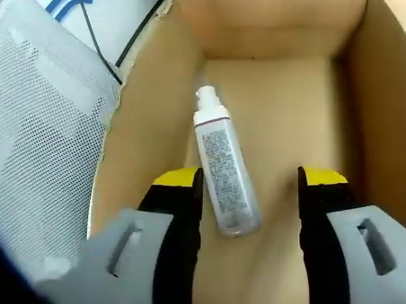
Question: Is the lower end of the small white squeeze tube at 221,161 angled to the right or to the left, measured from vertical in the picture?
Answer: to the right

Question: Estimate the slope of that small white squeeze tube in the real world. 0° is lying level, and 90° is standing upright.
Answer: 6 degrees

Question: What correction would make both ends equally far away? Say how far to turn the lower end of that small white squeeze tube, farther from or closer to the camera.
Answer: turn it farther from the camera by 7 degrees

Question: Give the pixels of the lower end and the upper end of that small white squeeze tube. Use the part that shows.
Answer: 244,235 and 204,85

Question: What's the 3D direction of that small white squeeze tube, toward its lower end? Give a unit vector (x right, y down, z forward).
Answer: x=0.20, y=0.96, z=-0.18

